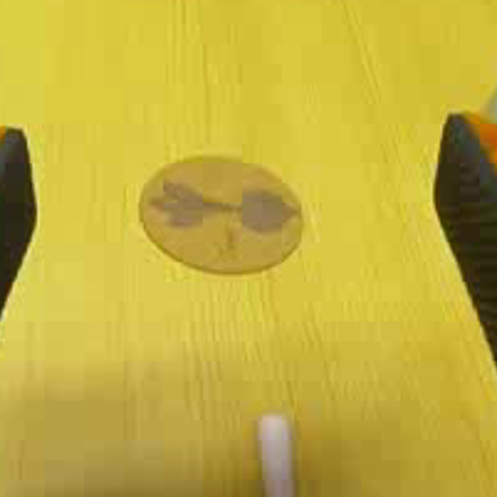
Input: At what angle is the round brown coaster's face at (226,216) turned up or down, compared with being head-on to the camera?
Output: 32 degrees up.
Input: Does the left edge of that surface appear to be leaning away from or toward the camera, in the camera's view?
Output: Toward the camera.
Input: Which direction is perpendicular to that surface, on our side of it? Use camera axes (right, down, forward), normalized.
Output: (0.25, -0.47, -0.85)
